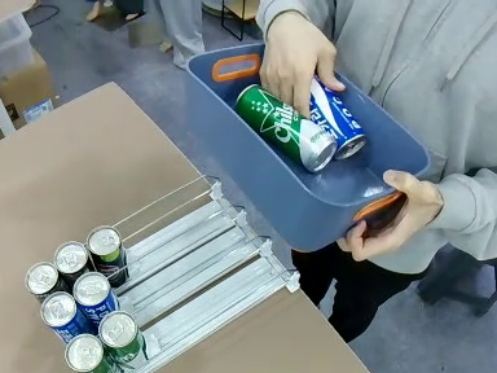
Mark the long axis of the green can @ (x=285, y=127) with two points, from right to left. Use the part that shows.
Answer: (x=330, y=160) and (x=239, y=96)
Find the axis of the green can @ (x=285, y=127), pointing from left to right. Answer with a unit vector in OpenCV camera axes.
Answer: [0.69, 0.57, -0.44]
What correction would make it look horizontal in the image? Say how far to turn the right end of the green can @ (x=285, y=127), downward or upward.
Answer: Turn it 35° upward
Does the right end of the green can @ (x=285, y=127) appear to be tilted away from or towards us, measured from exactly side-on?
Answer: Towards us
